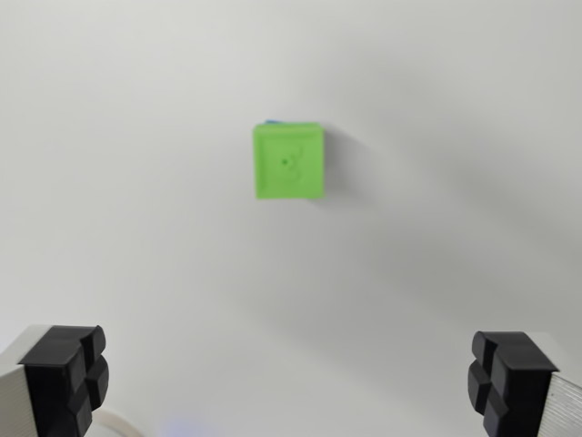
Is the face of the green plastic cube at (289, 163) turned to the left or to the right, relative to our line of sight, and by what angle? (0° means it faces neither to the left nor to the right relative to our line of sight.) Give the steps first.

Normal (right, down, forward): x=0.08, y=0.25, z=-0.96
Result: 5 degrees right

